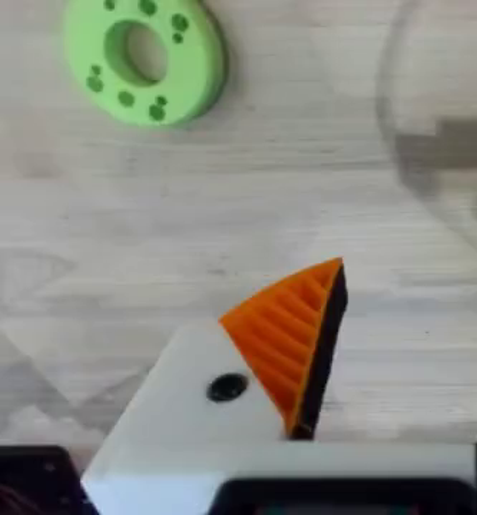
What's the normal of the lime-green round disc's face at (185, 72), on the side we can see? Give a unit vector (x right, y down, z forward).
[-0.39, 0.41, -0.83]

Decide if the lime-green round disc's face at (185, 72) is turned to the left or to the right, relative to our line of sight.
Left

